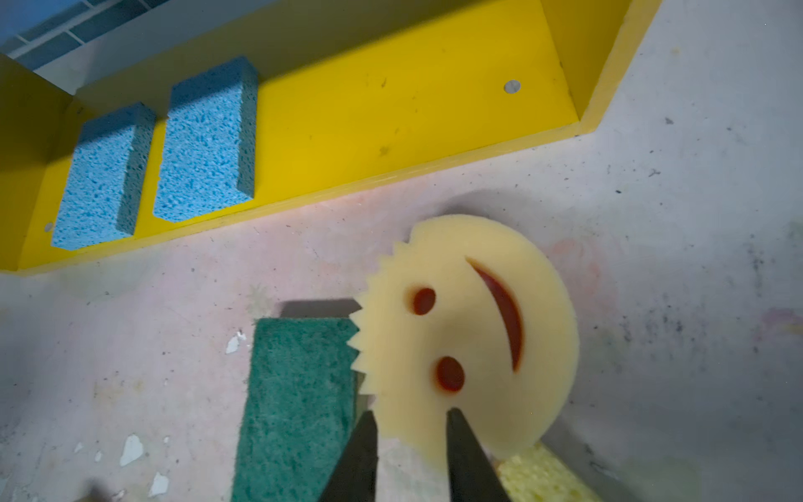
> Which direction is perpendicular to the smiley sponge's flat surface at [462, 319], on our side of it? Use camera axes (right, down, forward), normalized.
(-0.28, -0.29, -0.92)
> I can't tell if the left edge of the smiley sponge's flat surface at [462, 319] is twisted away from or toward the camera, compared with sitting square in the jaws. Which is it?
away
